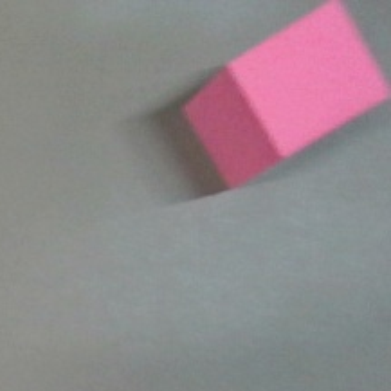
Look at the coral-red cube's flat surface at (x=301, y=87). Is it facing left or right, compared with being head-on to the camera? Right.
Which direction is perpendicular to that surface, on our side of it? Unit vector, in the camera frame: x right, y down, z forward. (0.37, -0.20, -0.91)
